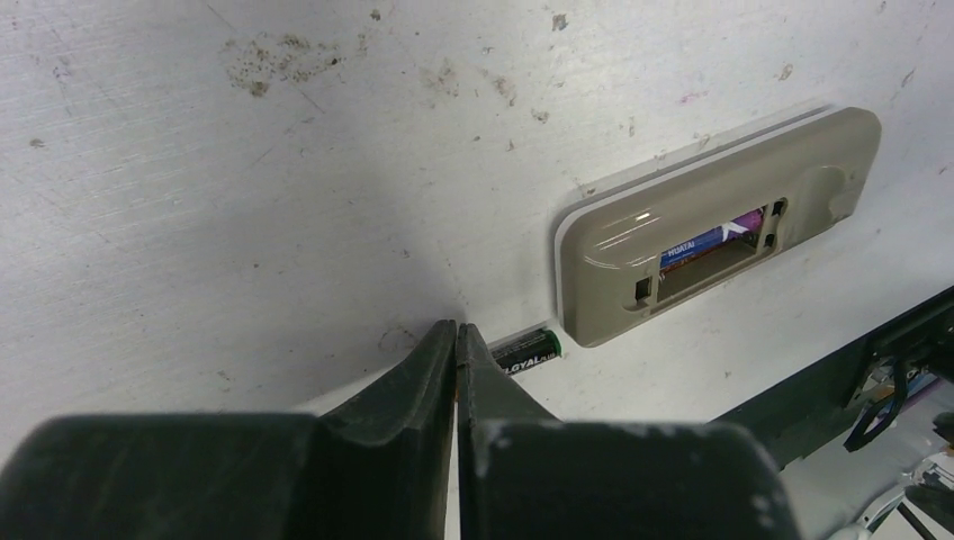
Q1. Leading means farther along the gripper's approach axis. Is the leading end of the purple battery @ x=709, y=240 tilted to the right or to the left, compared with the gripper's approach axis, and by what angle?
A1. Right by 62°.

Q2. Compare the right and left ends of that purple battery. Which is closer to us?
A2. Left.

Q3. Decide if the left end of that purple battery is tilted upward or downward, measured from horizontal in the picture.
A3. Down.

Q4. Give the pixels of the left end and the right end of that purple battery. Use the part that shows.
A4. x=658, y=263 and x=765, y=215

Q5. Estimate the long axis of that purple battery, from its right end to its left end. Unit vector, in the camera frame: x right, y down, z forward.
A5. (-0.89, 0.36, -0.28)

